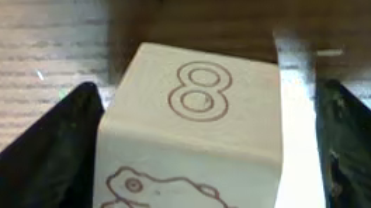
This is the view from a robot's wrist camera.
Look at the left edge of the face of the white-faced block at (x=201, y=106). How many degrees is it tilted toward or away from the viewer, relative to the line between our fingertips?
7° toward
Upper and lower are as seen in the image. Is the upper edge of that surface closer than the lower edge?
no
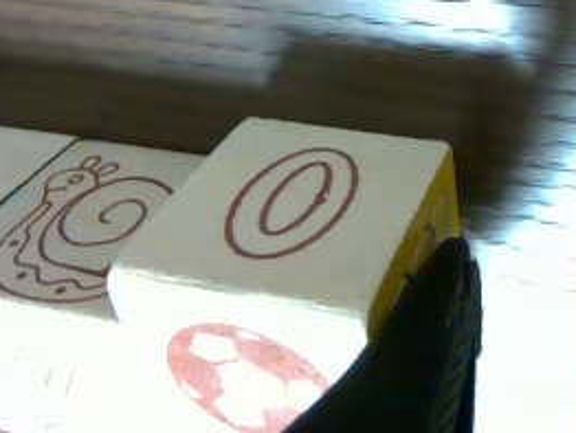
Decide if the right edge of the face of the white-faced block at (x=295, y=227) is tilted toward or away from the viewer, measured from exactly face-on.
toward
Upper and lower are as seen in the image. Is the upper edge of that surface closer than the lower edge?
no
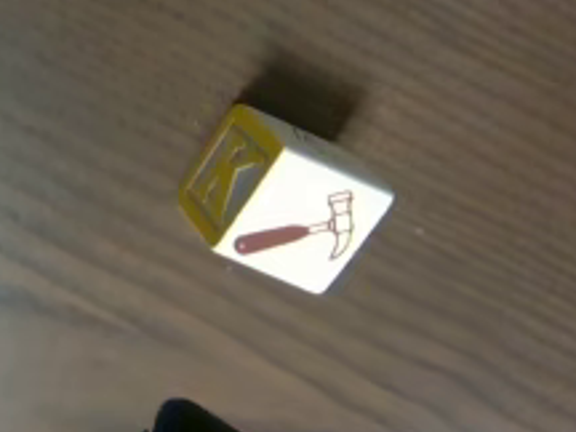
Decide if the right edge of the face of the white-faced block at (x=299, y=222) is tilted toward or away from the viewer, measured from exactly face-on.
away
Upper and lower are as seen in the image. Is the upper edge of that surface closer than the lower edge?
yes
